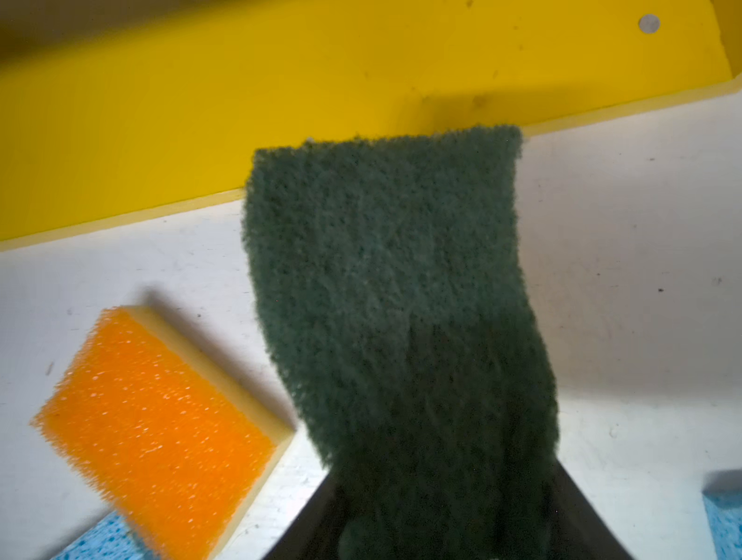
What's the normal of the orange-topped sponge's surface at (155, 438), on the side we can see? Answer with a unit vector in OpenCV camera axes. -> x=-0.33, y=-0.09, z=-0.94
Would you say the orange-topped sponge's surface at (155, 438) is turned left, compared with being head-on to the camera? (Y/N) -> Y
